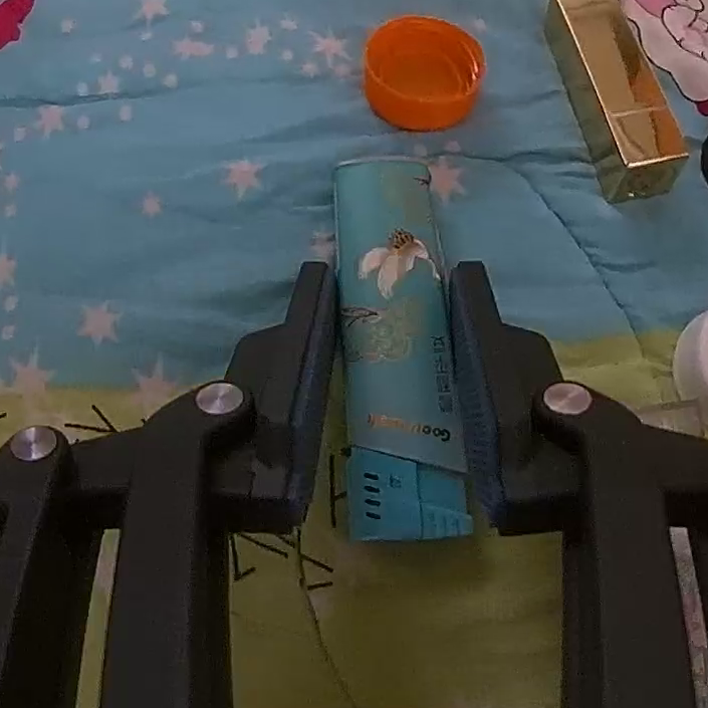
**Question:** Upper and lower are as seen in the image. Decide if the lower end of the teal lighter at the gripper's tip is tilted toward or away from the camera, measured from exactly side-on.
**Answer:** toward the camera

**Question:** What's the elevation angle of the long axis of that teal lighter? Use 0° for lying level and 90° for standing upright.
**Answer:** 1°

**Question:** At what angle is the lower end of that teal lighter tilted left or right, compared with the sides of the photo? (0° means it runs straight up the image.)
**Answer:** 6° right

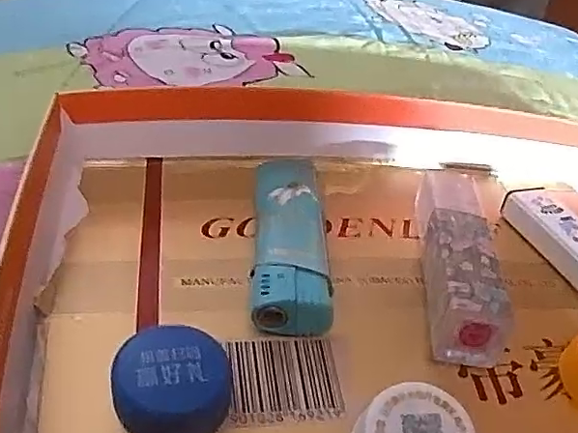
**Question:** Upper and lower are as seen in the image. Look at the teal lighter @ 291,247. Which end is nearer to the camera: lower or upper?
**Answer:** the lower end

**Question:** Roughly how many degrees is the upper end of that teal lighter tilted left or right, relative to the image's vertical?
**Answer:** 1° left

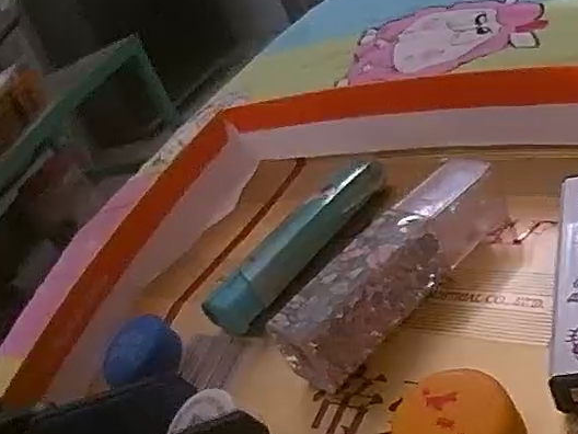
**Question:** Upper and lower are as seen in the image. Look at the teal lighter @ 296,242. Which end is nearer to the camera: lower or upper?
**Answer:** the lower end

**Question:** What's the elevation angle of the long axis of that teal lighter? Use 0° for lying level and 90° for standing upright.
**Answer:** 3°

